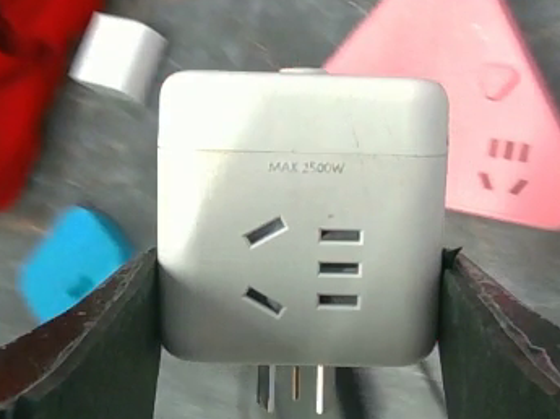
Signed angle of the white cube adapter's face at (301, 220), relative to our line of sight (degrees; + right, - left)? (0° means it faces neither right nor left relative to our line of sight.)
0

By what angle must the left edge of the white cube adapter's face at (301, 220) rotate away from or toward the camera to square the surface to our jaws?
turn it away from the camera by 1 degree

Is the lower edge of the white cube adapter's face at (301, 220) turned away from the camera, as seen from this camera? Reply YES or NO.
YES

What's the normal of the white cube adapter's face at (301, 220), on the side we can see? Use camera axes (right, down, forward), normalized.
[-0.02, 0.13, -0.99]

